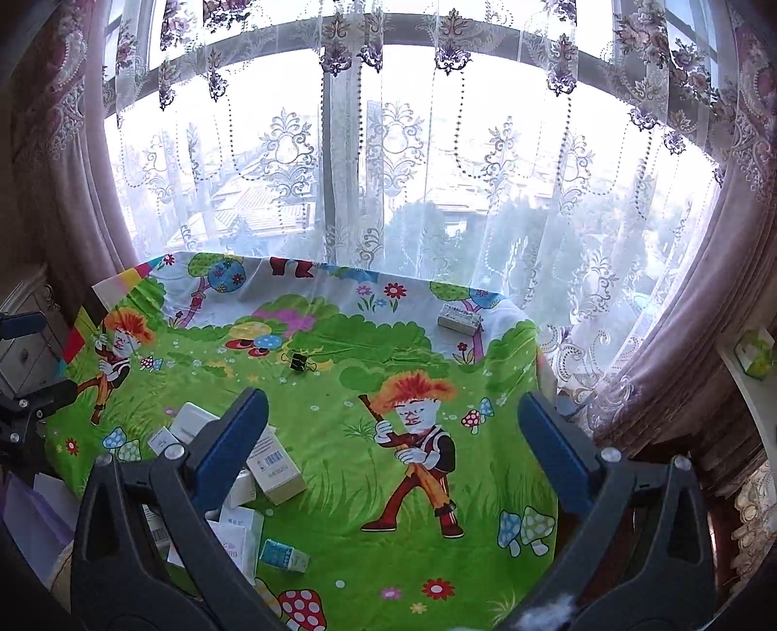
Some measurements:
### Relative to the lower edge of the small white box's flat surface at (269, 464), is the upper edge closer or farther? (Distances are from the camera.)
Farther

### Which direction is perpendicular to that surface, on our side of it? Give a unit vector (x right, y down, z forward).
(0.05, -0.78, -0.63)

